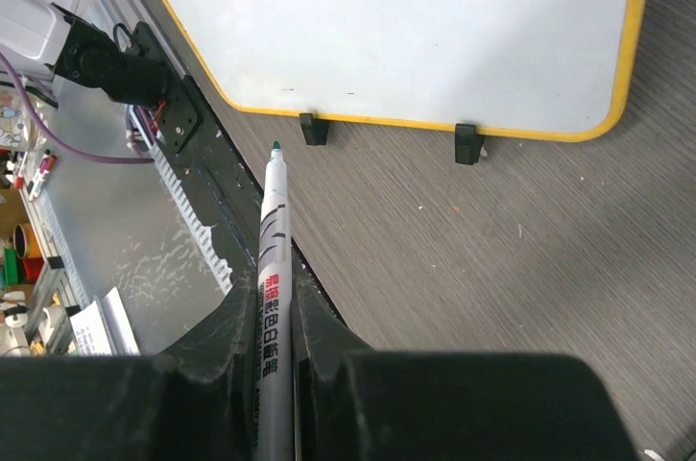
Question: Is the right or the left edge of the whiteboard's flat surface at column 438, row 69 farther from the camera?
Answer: the left edge

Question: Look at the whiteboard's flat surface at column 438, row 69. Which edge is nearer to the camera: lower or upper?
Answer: the upper edge

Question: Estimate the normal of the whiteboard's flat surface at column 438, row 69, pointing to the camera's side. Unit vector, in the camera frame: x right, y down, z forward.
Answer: x=-0.52, y=0.74, z=-0.42

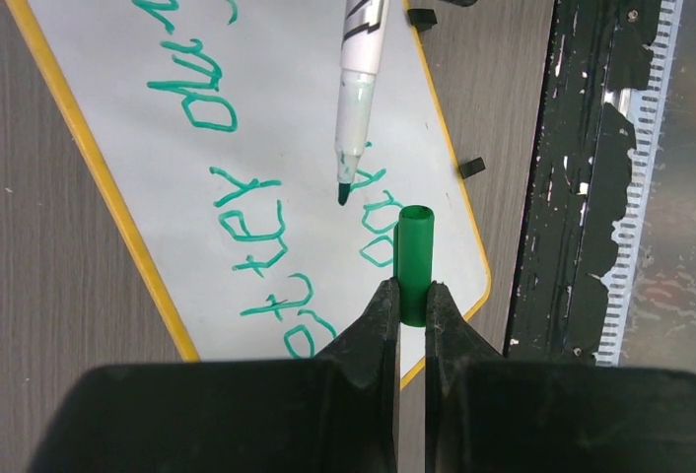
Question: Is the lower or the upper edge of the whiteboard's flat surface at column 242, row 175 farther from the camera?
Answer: the upper edge

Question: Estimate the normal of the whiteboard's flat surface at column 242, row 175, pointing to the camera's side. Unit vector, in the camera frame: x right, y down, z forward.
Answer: x=0.66, y=-0.11, z=-0.75

